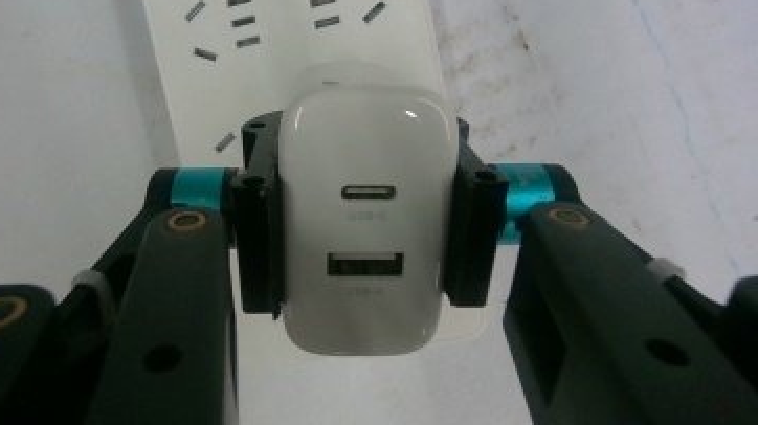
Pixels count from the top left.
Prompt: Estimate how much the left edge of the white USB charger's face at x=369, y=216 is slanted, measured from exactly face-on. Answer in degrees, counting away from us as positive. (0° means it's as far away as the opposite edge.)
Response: -5

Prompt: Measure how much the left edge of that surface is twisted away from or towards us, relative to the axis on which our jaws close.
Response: Away from us by 2°

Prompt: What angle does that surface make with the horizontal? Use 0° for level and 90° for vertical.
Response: 9°

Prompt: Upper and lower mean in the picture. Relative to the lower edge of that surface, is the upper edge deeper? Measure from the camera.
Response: No

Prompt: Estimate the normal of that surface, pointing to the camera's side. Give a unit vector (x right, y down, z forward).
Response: (0.11, 0.32, -0.94)

